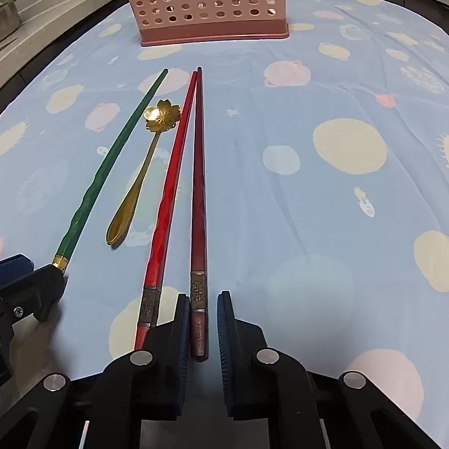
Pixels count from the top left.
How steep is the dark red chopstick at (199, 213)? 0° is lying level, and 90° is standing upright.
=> 1°
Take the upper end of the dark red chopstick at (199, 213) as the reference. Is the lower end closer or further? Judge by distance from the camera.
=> closer
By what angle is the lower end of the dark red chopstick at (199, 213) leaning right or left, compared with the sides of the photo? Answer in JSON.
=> {"direction": "none", "degrees": 0}
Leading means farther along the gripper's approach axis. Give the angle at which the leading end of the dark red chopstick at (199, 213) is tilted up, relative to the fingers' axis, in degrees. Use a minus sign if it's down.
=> 44
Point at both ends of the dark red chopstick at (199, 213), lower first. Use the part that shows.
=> (199, 361) and (199, 67)
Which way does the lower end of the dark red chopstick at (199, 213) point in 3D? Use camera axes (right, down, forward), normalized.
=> x=0.05, y=0.84, z=-0.54
